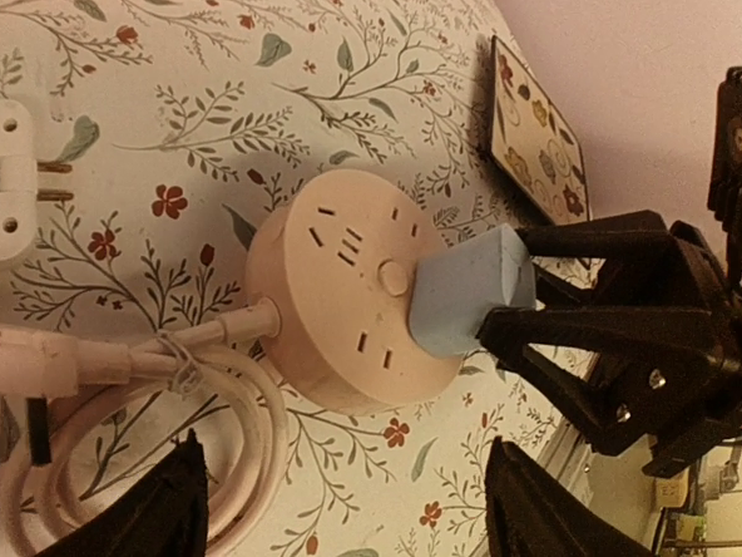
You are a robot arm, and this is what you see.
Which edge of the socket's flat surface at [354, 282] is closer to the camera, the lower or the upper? Lower
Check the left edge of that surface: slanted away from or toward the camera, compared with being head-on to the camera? Toward
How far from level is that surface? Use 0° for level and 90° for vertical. 7°
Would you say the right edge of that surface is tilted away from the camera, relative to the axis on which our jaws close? Yes
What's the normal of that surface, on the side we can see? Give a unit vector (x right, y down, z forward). x=0.67, y=-0.31, z=-0.68
